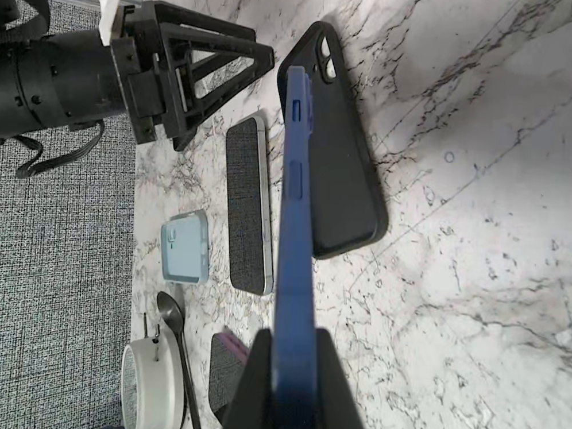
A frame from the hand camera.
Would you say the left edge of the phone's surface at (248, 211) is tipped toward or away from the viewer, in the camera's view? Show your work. Normal (right, down, forward): [-0.84, 0.06, -0.55]
Result: away from the viewer
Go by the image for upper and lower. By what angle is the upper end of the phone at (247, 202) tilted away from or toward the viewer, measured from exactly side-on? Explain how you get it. Ends: upper (242, 114); lower (251, 296)
Axis, lower to upper (right, down, forward): [-0.08, -1.00, 0.01]
Result: 3 degrees away from the viewer
